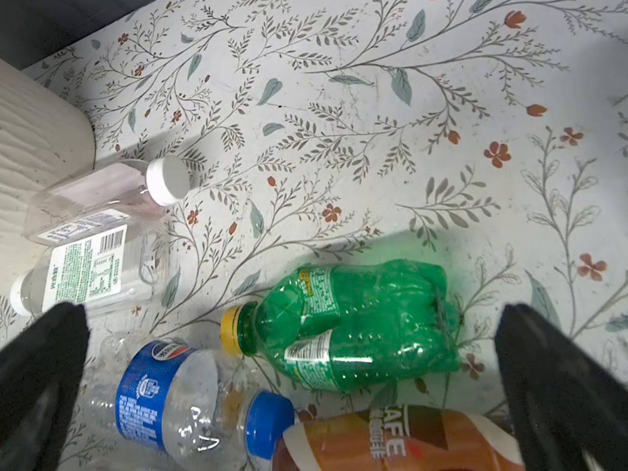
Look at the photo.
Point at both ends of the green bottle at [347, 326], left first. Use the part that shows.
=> [239, 335] and [459, 317]
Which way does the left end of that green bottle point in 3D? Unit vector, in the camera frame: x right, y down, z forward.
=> x=-0.85, y=0.16, z=0.50
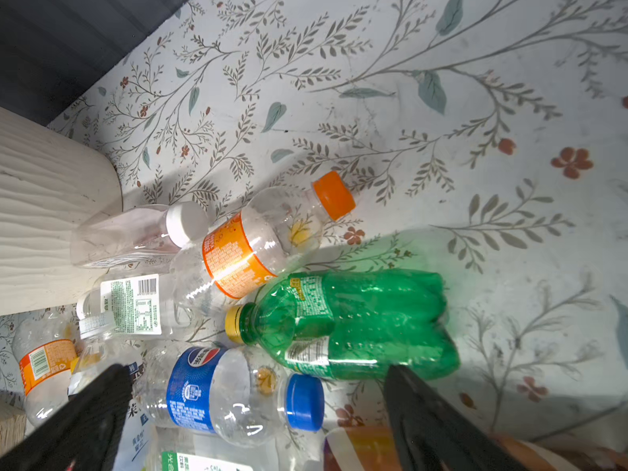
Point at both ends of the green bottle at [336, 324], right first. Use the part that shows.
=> [451, 321] and [239, 327]
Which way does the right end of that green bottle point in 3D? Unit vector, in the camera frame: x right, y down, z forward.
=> x=0.90, y=-0.20, z=-0.39
